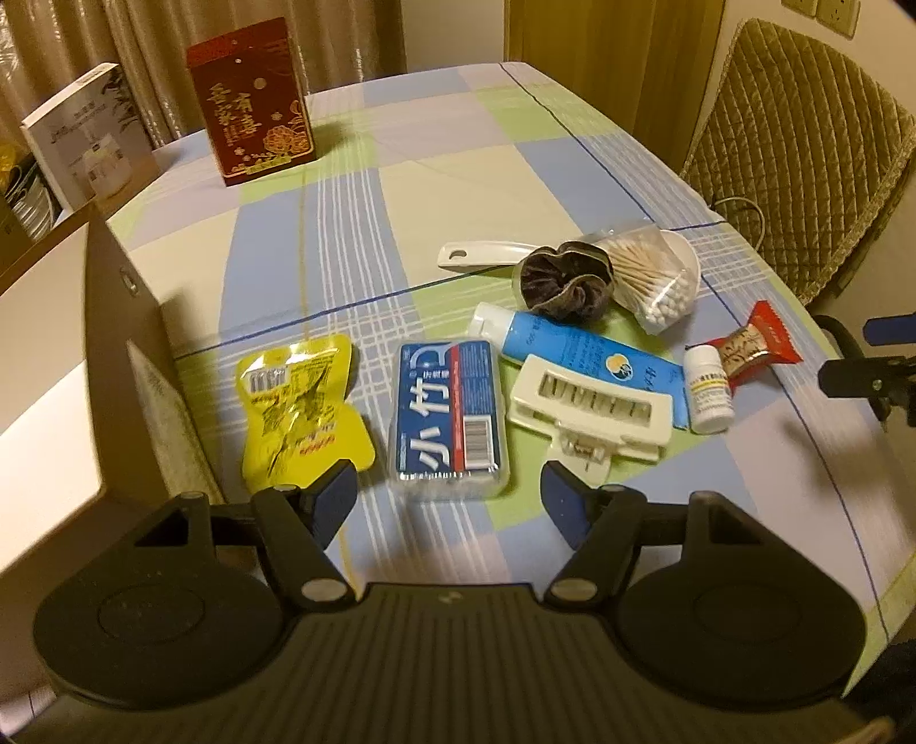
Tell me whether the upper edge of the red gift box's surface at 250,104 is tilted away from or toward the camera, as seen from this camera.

Toward

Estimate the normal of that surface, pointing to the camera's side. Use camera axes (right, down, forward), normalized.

[0.29, 0.79, -0.54]

